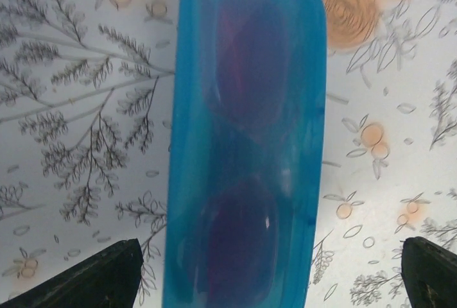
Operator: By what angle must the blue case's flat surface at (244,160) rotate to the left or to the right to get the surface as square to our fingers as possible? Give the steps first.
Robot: Normal (right, down, forward): x=0.03, y=0.05, z=-1.00
Fingers: x=0.13, y=-0.42, z=0.90
Result: turn it left by 11°
